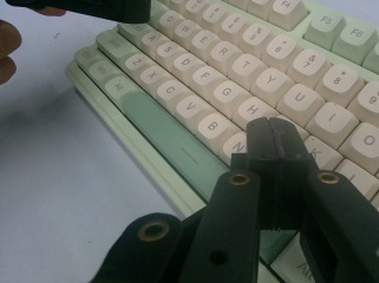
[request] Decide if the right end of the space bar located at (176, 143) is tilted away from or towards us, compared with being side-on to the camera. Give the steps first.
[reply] Ends: right (220, 185); left (128, 98)
Axis, left to right (right, down, forward): x=0.58, y=0.54, z=-0.61
Result: towards us
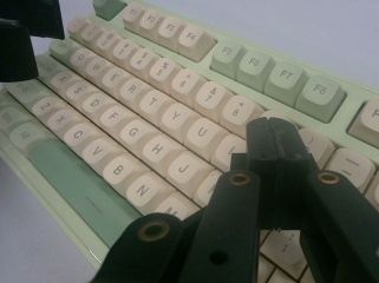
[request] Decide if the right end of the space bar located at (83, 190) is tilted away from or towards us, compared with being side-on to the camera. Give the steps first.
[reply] Ends: right (126, 230); left (35, 145)
Axis, left to right (right, down, forward): x=0.69, y=0.43, z=-0.58
Result: towards us
